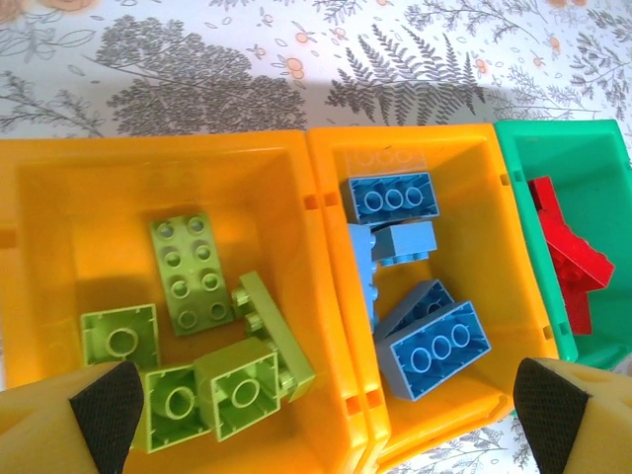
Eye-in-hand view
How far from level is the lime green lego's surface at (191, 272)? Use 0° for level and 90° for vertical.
0 degrees
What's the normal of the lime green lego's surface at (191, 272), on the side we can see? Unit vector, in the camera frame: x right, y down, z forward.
x=0.36, y=-0.21, z=-0.91
